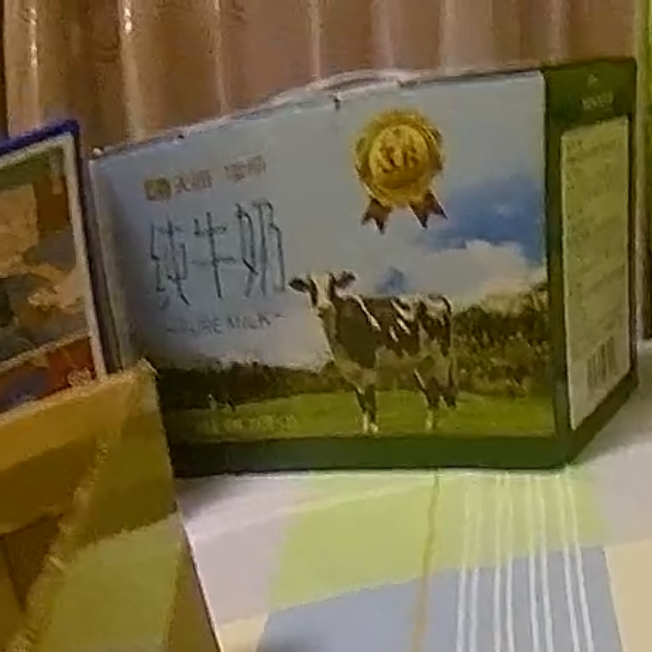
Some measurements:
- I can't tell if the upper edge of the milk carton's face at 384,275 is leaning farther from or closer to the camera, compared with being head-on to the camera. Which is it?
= Closer to the camera
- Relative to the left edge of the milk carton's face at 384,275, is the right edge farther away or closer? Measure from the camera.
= Closer
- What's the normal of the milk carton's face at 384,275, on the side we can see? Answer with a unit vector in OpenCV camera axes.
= x=-0.52, y=0.29, z=-0.80
